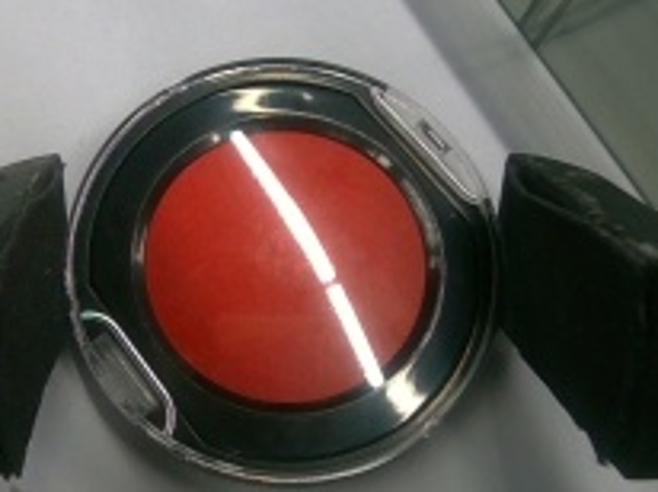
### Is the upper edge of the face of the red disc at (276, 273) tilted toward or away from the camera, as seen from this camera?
Away

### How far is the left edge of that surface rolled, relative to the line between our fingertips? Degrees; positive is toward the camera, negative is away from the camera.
-1

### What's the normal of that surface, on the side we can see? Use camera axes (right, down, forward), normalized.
(0.12, -0.23, -0.96)

